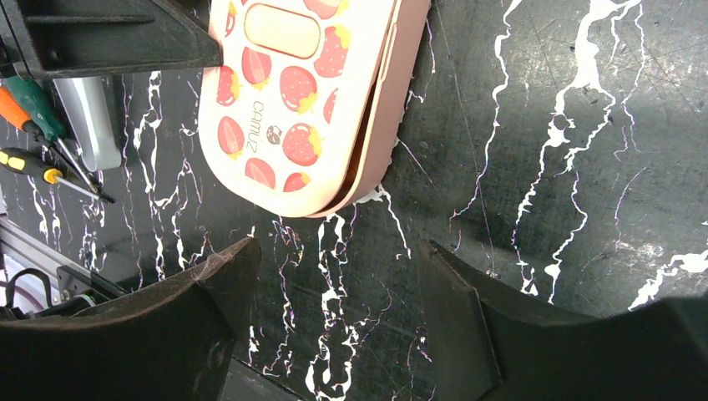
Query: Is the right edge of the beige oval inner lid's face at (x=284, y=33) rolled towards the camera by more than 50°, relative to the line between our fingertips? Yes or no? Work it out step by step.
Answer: Normal (right, down, forward): x=-0.42, y=0.24, z=-0.88
Line between the fingertips: x=1.00, y=-0.01, z=0.01
Result: No.
